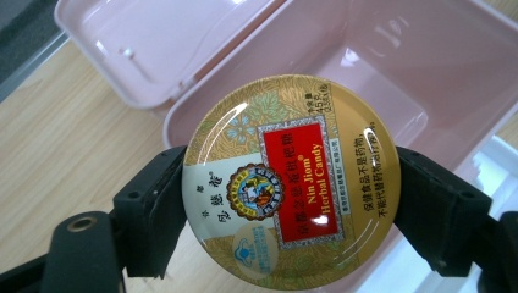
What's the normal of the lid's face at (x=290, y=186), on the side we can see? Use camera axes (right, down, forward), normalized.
[-0.02, 0.01, -1.00]

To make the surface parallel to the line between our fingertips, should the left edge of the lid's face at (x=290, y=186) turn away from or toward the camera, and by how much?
Turn it toward the camera by 1°.

